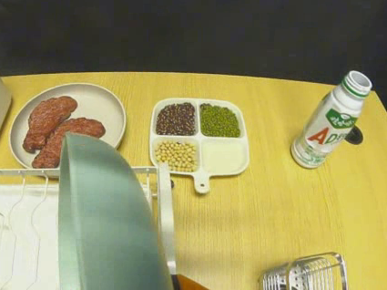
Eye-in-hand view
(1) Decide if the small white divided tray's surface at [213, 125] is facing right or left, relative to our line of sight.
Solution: right
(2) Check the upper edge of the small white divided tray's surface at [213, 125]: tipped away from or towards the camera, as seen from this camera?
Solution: away from the camera
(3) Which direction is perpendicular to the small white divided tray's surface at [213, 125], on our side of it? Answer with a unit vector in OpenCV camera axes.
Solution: [0.10, -0.54, -0.83]
